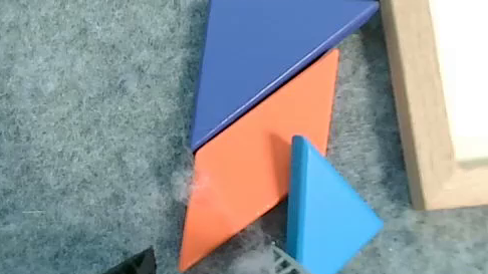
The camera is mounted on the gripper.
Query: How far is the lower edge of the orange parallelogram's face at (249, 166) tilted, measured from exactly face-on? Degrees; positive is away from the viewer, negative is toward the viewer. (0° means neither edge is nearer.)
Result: -7
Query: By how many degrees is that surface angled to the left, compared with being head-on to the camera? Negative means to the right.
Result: -1
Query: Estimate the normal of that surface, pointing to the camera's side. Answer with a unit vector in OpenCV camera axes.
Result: x=0.01, y=-0.18, z=-0.98
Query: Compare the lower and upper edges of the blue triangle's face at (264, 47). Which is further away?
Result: the upper edge
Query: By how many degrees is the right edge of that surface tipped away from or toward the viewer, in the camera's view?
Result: 0°
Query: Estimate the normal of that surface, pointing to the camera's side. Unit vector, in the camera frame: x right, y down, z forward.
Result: x=-0.02, y=-0.22, z=-0.97
